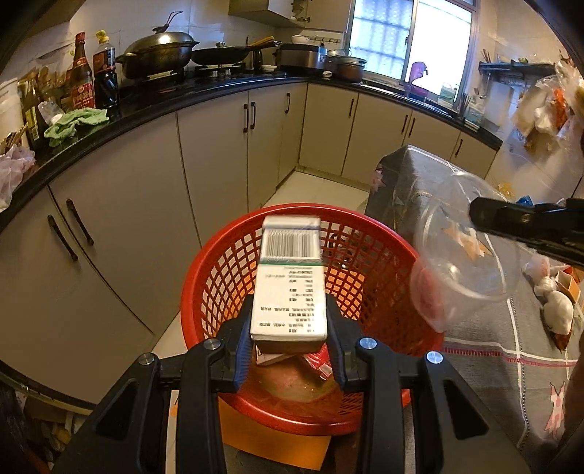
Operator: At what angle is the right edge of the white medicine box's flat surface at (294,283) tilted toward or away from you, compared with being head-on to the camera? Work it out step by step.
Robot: Normal (right, down, forward): x=0.01, y=-0.65, z=-0.76
Result: 2 deg away
